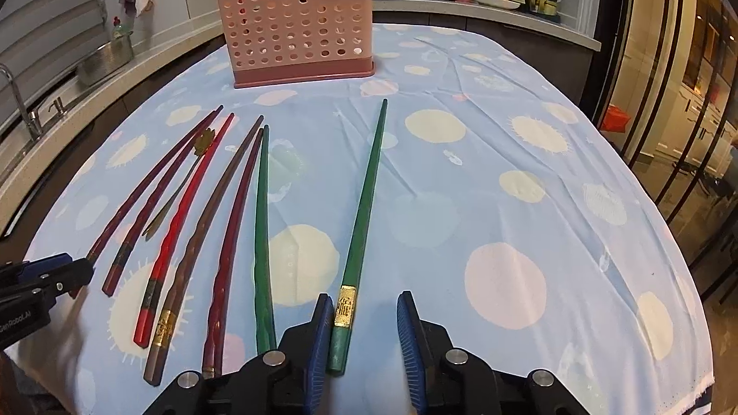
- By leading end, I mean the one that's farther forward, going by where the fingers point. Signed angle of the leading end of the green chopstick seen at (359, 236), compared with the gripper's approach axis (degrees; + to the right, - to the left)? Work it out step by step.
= Ends: upper (385, 99); lower (333, 374)
Axis, lower to upper (right, down, forward): [0.12, -0.70, 0.70]
Fingers: [-0.01, -0.17, 0.99]
Result: 9
